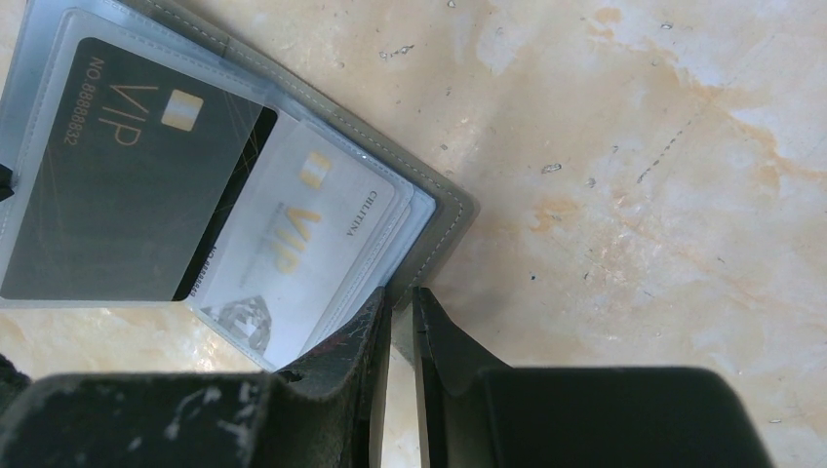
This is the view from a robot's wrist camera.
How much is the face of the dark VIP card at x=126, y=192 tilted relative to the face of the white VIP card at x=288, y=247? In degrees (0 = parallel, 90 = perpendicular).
62°

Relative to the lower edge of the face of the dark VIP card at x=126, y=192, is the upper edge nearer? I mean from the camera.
yes

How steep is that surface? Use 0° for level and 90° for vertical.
62°

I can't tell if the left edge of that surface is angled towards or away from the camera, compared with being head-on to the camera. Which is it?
towards the camera

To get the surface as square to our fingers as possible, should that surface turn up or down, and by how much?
turn it down by 4°

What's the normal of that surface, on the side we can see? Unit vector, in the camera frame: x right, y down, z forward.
(0.64, 0.55, -0.53)

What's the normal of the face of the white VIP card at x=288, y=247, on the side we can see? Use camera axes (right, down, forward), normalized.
(-0.22, 0.19, -0.96)

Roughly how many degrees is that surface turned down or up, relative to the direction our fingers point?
up by 38°

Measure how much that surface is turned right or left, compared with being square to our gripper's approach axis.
left by 17°

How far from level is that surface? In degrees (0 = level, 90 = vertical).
2°

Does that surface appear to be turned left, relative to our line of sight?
yes

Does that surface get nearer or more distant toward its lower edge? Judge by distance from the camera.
more distant

